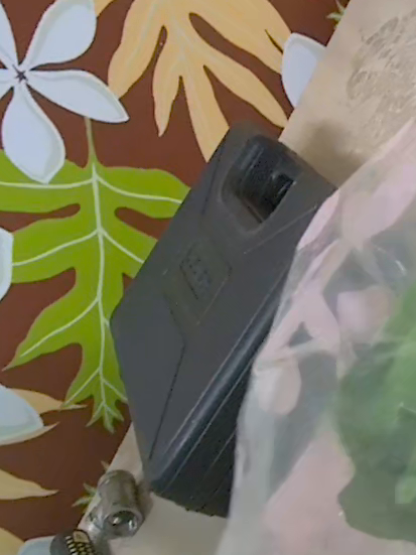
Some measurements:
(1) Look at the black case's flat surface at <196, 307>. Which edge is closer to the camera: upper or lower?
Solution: the lower edge
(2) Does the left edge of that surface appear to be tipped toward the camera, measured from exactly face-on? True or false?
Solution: false
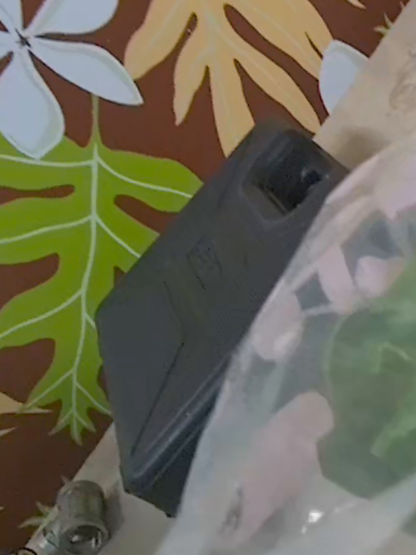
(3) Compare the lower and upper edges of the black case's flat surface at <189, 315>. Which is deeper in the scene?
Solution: the upper edge
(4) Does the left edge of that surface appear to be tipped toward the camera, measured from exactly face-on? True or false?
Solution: false
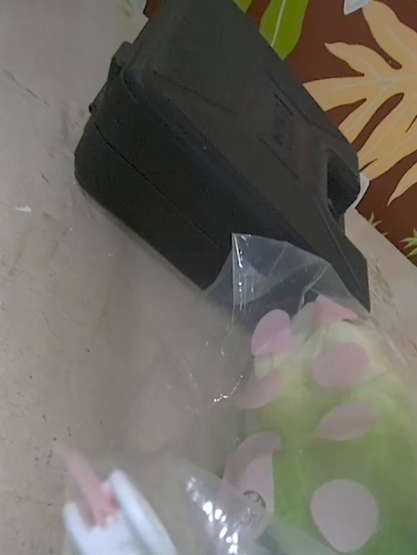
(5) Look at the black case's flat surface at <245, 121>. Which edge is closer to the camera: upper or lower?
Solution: the lower edge
